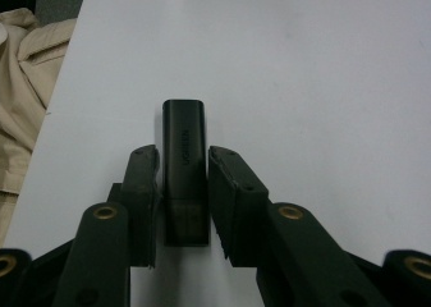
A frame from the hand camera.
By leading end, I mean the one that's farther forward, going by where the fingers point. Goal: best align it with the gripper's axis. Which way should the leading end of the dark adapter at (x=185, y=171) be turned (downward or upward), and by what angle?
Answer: turn it 46° downward
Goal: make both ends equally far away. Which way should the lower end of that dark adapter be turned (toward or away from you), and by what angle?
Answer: turn it 24° away from me
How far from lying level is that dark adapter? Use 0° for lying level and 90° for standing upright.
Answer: 2°
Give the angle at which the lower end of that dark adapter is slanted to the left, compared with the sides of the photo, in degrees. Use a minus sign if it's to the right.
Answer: -1
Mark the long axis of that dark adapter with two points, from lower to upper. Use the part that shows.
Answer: (x=186, y=246) and (x=184, y=99)
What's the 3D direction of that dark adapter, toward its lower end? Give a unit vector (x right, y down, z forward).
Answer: [0.06, 0.90, -0.44]
